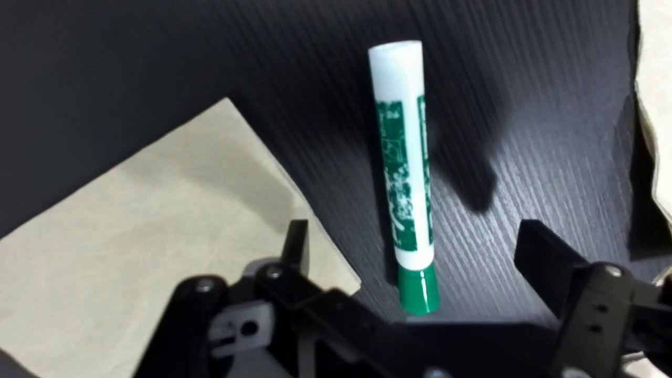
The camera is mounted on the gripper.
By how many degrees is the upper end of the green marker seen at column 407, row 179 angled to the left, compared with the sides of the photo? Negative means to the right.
6
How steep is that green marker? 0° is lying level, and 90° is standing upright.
3°
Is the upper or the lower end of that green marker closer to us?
upper
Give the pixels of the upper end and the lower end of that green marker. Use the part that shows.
column 393, row 42 and column 421, row 315
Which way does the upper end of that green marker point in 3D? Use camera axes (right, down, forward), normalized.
x=-0.17, y=-0.88, z=-0.44
